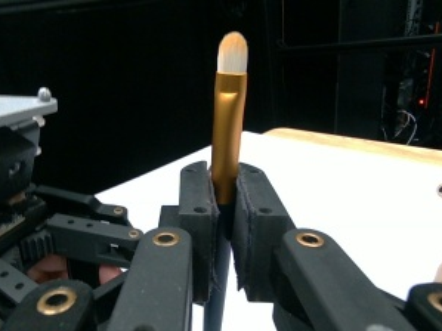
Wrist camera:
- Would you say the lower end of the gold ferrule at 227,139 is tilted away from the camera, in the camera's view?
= yes
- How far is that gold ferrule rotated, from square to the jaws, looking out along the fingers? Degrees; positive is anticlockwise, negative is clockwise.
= -2
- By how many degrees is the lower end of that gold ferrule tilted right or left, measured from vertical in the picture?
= left by 5 deg
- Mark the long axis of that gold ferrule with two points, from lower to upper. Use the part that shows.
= 221,203 and 233,72
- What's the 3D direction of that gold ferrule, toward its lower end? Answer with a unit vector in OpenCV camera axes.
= [-0.08, 0.94, 0.32]
